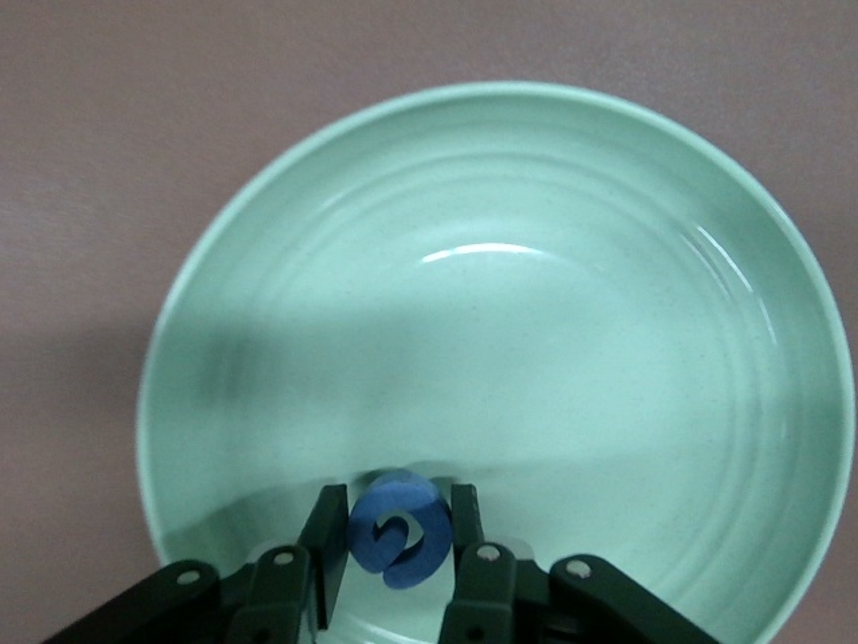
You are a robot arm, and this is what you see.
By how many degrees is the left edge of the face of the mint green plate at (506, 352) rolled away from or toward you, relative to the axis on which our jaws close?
0°

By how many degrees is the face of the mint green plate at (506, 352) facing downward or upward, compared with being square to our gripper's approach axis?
1° down

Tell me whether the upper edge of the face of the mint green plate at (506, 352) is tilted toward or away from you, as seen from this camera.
Toward

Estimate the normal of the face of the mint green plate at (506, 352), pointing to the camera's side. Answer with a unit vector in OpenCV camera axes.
x=0.01, y=0.13, z=-0.99

